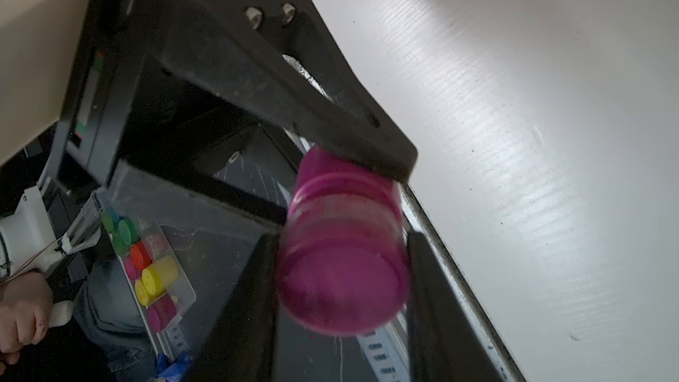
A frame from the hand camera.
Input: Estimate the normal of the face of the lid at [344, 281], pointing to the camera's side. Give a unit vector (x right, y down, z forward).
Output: [-0.03, 0.52, -0.85]
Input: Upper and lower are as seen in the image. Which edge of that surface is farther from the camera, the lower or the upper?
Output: lower
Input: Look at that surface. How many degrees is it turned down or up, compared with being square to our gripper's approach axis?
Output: 14° up
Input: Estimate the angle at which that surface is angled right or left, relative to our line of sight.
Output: 2° left
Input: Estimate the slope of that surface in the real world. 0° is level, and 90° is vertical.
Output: 31°
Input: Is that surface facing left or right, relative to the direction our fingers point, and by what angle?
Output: 2° left
